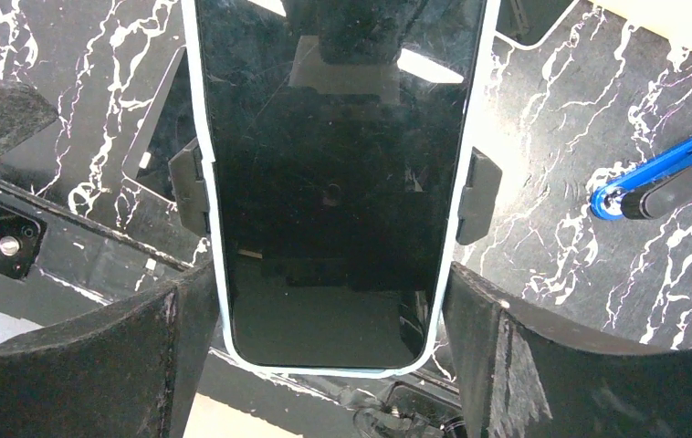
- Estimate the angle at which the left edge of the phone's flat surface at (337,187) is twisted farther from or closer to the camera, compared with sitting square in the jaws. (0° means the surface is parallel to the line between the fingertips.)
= 0 deg
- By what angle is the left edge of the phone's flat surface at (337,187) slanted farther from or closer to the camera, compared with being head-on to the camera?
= farther by 1 deg
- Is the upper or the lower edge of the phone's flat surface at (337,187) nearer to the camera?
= upper
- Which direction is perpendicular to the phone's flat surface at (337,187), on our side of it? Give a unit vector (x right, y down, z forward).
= (0.00, 0.44, -0.90)
